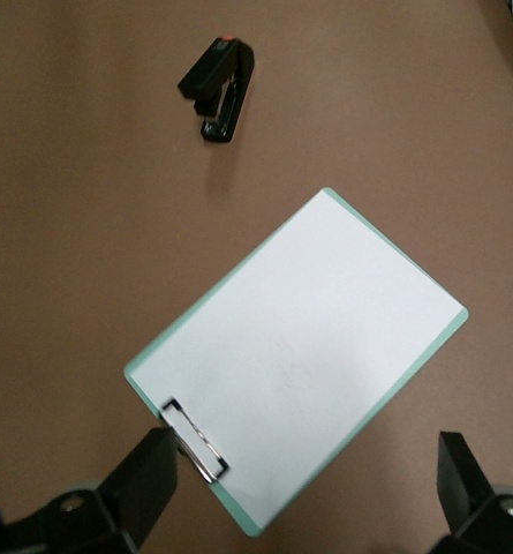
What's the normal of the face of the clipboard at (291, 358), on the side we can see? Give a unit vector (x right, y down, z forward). x=-0.26, y=-0.32, z=-0.91
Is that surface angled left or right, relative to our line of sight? left
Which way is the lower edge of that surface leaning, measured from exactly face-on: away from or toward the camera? toward
